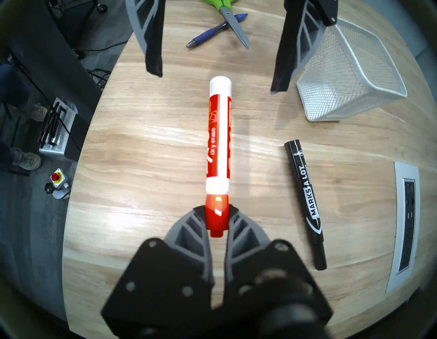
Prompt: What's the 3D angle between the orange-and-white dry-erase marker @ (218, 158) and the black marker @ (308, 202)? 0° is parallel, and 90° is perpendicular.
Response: 15°

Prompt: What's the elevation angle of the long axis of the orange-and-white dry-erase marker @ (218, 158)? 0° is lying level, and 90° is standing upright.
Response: 0°

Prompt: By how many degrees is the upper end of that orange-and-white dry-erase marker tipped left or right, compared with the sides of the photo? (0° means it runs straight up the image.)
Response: 2° right

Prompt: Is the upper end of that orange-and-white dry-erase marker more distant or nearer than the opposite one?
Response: More distant

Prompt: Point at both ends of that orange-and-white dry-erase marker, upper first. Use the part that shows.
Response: (220, 76) and (215, 237)

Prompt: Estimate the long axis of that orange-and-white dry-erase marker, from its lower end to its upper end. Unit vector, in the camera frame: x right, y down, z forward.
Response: x=0.03, y=-0.98, z=0.18

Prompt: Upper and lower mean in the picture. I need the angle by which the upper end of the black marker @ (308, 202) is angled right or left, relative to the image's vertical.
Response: 14° left

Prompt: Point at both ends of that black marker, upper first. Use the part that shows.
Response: (290, 140) and (322, 270)

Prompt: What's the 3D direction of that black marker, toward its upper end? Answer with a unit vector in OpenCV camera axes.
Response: x=-0.23, y=-0.97, z=0.13

